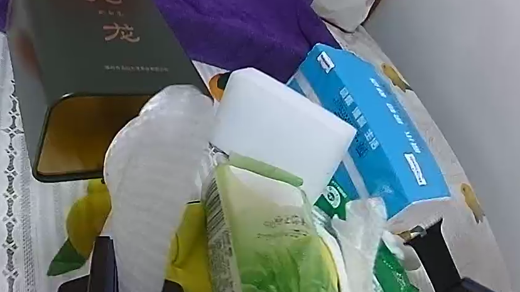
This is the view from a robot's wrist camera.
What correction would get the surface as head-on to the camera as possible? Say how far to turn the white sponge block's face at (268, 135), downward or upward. turn it 11 degrees upward
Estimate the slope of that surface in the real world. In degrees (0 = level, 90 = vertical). 69 degrees
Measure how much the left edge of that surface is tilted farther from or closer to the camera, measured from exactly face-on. 5 degrees farther from the camera
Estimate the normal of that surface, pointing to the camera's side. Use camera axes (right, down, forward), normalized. x=-0.11, y=0.22, z=-0.97
